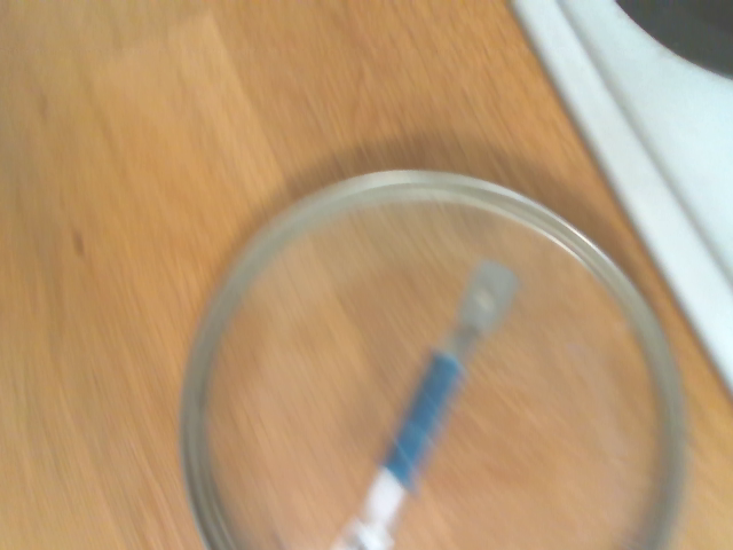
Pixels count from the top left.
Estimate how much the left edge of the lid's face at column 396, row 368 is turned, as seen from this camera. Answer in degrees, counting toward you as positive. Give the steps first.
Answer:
Normal (right, down, forward): [-0.10, -0.12, -0.99]
Result: -3
